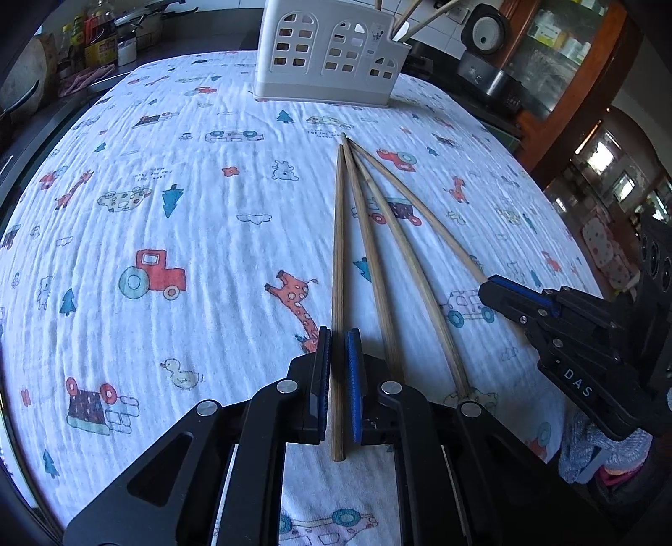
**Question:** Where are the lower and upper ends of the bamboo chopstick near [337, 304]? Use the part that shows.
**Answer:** [335, 461] and [340, 145]

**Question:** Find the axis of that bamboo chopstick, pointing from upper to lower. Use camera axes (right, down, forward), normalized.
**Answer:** x=-0.02, y=0.85, z=-0.52

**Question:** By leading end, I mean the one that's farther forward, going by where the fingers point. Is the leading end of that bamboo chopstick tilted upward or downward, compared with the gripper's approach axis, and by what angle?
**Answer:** 43 degrees up

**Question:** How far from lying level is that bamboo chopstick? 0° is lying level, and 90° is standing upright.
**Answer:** 0 degrees

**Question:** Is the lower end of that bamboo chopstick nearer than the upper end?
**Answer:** yes

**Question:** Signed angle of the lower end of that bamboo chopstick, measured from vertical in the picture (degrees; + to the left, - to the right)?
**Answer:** 1

